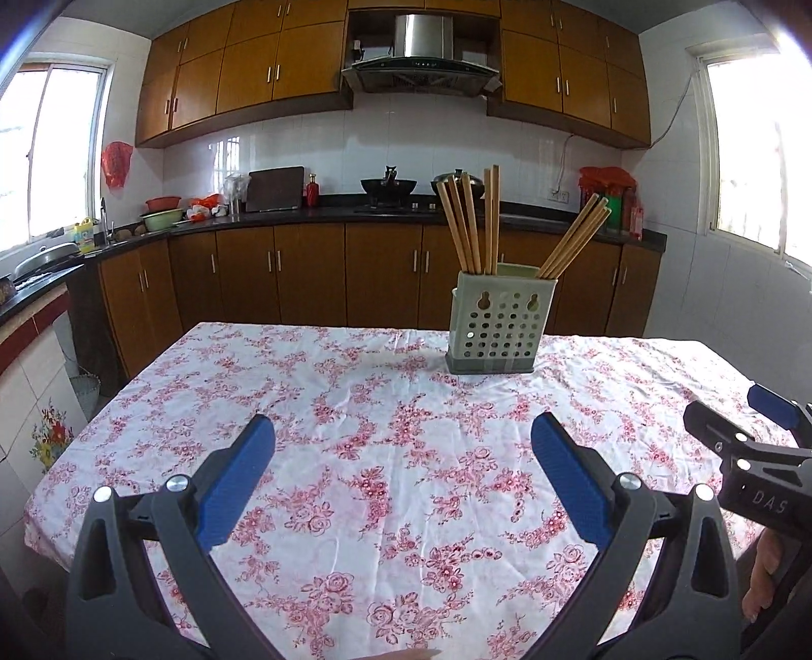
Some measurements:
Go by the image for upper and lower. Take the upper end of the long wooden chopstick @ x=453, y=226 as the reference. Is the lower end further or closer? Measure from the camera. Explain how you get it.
Ends: lower x=465, y=272; upper x=439, y=181
Axis, upper to lower (right, down, forward): x=0.32, y=0.64, z=0.70
Result: further
